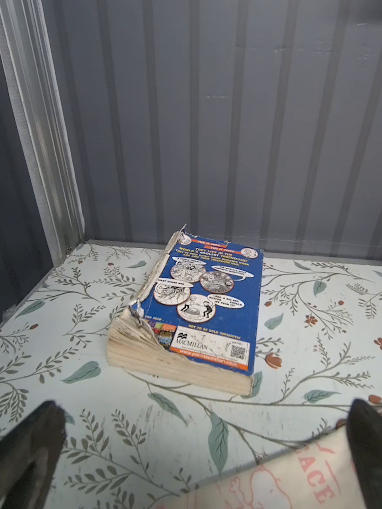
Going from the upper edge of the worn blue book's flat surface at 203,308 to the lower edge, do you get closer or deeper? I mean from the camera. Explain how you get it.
Normal (right, down, forward): (0.04, -0.84, -0.54)
Result: closer
